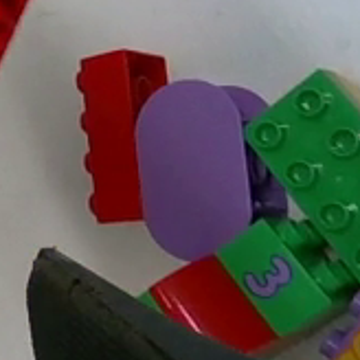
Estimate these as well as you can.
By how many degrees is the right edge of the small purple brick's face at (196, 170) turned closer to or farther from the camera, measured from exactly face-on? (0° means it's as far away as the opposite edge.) closer by 26 degrees
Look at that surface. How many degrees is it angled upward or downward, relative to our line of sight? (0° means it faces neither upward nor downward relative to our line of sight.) up by 1 degree
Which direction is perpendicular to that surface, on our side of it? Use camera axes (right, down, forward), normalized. x=-0.45, y=-0.01, z=-0.89
